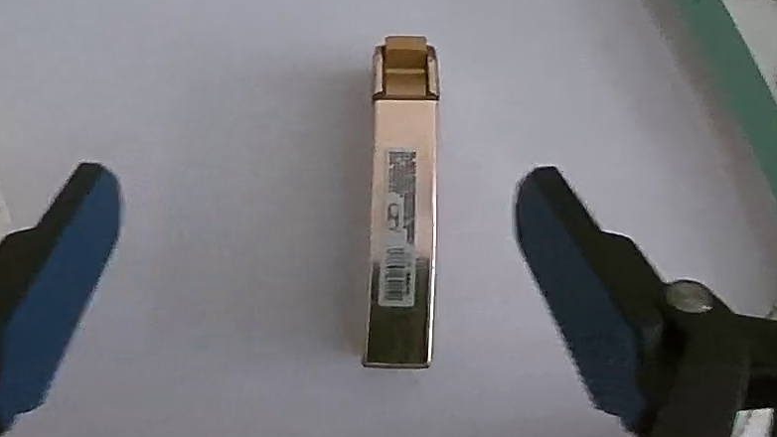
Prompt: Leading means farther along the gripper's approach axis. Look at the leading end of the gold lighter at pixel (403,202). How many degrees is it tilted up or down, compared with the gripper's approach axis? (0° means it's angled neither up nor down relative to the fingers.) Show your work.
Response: Ends: upper (405,36); lower (395,367)
Axis, lower to upper (right, down, forward): [0.03, -0.99, 0.13]
Fingers: [-0.12, -0.57, 0.81]
Result: up by 48 degrees

